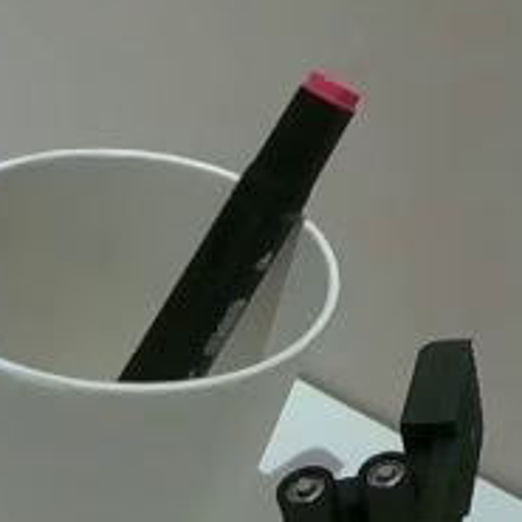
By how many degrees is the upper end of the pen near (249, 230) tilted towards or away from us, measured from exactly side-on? 7 degrees towards.
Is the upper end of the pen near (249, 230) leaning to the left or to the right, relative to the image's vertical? Right.
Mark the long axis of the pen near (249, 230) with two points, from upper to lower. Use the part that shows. (336, 80) and (155, 394)
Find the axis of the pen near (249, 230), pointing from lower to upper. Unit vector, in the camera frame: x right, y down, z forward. (0.46, -0.88, -0.13)
